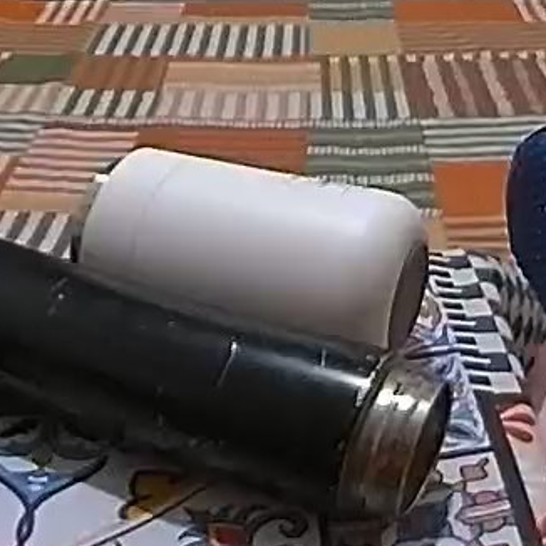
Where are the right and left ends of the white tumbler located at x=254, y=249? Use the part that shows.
x=422, y=286 and x=86, y=206
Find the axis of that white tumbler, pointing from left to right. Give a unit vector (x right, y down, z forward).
[0.92, 0.24, -0.32]
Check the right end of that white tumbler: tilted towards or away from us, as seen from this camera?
Towards
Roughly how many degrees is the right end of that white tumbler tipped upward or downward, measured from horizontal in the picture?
Down by 13 deg
